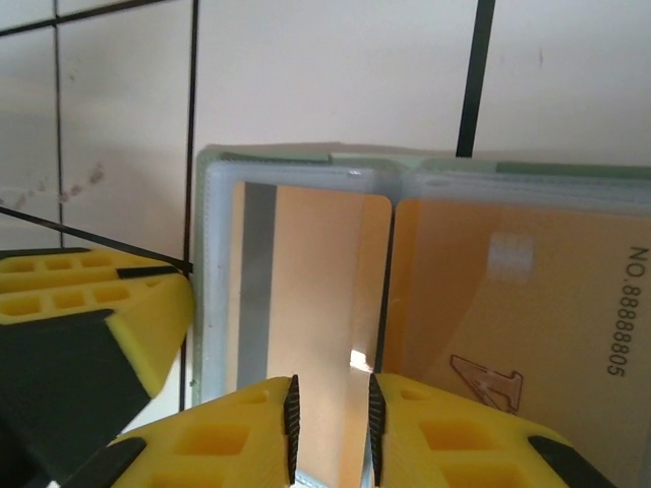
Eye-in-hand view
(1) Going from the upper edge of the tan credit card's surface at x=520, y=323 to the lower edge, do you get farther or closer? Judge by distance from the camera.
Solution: farther
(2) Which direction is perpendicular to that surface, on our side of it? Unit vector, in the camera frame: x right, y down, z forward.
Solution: x=-0.54, y=0.08, z=-0.84
